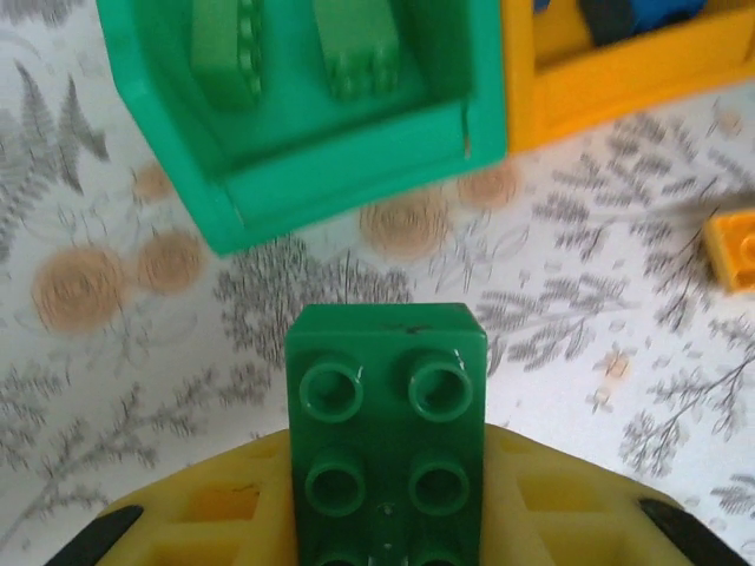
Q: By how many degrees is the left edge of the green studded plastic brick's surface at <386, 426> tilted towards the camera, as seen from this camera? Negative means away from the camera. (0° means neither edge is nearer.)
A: -1
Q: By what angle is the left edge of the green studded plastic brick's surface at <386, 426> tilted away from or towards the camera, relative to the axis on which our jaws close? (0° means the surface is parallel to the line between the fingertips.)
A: away from the camera by 1 degree
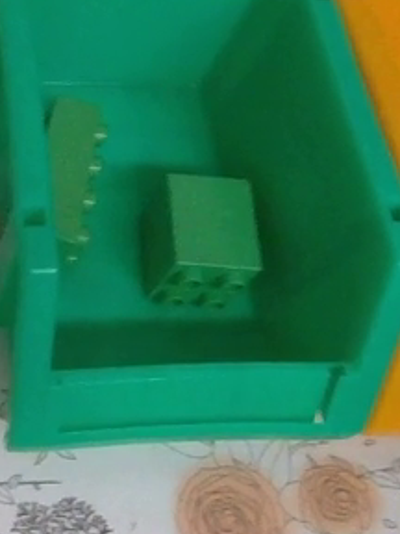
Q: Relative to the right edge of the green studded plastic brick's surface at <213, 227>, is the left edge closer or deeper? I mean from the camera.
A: closer
